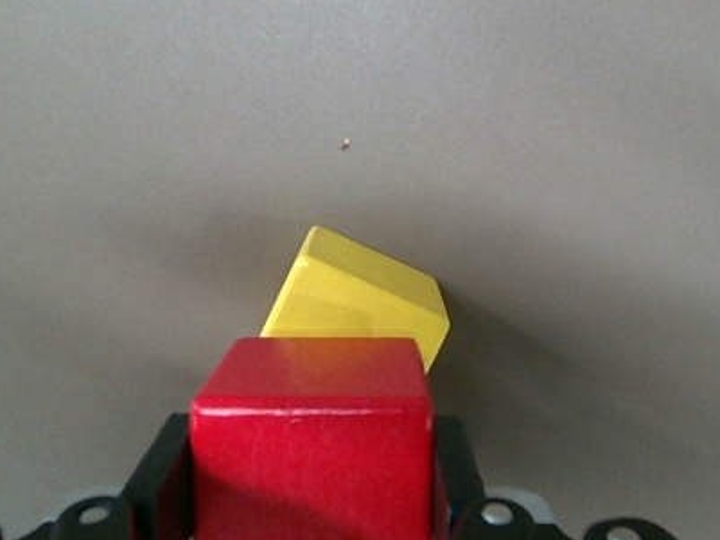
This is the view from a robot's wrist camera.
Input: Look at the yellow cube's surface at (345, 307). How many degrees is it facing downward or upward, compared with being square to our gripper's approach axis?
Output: downward by 2°
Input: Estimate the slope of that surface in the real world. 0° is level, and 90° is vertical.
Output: 2°
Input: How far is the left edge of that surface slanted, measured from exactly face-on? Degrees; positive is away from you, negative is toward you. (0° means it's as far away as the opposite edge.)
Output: 2
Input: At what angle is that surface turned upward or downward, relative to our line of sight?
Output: downward by 16°
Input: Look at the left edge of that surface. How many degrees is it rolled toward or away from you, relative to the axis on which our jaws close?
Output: away from me by 1°
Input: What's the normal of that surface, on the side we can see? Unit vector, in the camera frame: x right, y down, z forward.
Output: (-0.02, 0.23, -0.97)
